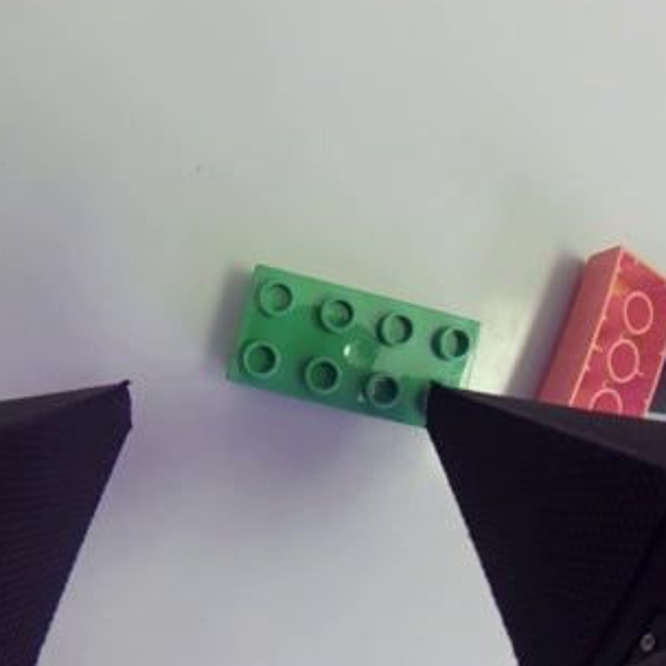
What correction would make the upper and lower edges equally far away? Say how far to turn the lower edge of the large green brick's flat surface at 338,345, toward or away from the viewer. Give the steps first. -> Normal (right, down, forward): [0.08, -0.02, -1.00]
Result: 0 degrees
